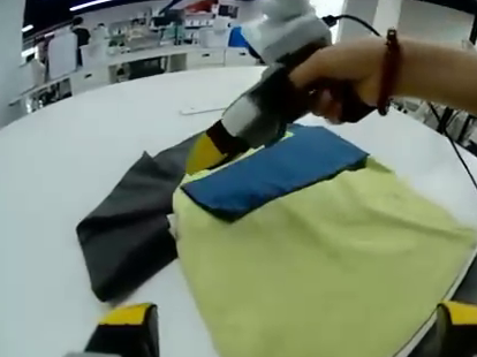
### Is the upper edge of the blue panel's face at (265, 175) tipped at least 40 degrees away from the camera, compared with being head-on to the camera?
yes

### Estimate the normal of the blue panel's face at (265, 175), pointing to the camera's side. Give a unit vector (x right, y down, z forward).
x=0.01, y=-0.82, z=-0.57

